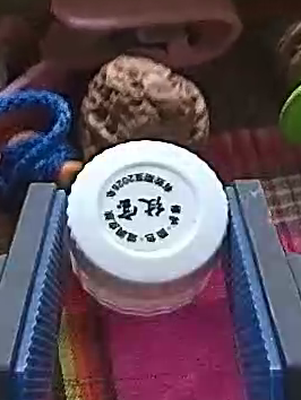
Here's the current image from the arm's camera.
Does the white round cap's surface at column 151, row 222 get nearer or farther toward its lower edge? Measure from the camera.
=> nearer
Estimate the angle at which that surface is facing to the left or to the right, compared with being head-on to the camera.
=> 3° to the right
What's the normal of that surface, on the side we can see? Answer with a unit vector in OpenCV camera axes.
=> [0.04, -0.37, -0.93]
